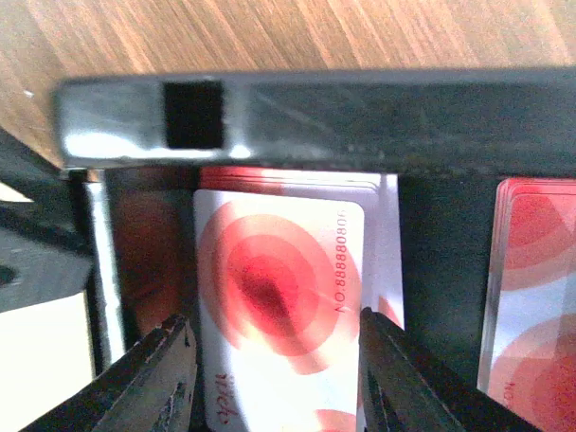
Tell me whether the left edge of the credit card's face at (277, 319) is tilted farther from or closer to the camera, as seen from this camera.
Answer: farther
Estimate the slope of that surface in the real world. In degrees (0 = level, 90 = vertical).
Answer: 3°
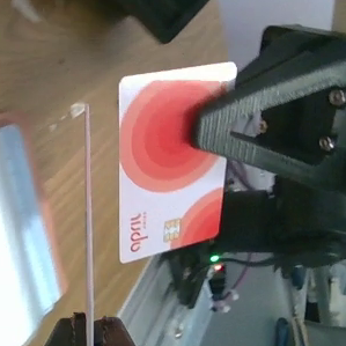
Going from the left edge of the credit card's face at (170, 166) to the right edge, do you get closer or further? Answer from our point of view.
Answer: further
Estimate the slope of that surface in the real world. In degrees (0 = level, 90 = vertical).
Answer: 43°
